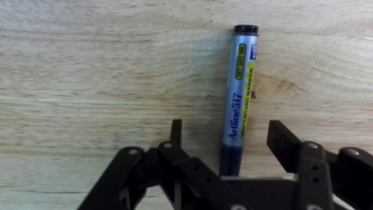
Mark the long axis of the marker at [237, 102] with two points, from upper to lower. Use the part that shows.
[247, 25] and [228, 176]
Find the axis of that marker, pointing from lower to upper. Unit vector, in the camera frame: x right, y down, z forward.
[0.06, -0.97, -0.25]
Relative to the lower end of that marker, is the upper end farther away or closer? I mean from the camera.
Closer
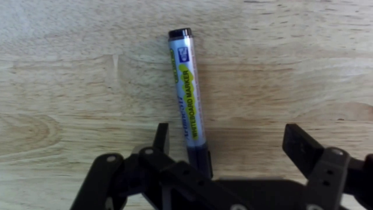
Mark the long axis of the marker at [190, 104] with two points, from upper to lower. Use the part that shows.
[177, 29] and [202, 179]
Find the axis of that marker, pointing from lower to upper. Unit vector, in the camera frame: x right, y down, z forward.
[-0.16, -0.94, -0.30]
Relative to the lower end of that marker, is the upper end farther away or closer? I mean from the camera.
Closer
